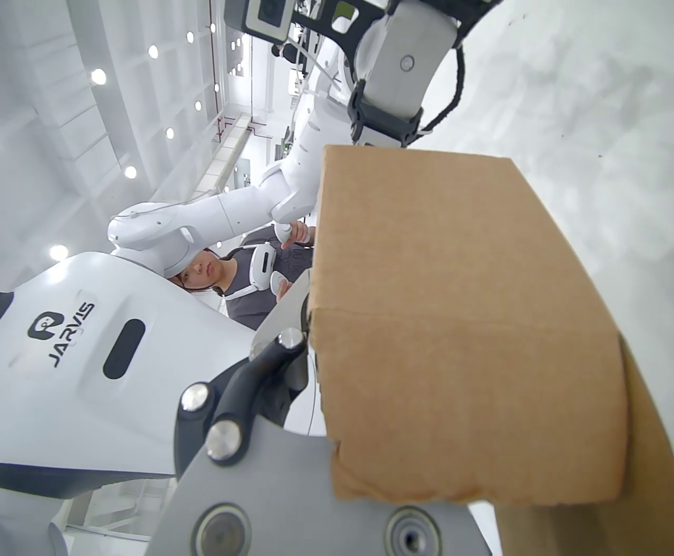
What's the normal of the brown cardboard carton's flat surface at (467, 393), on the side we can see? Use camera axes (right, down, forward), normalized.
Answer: x=0.02, y=-0.30, z=-0.95
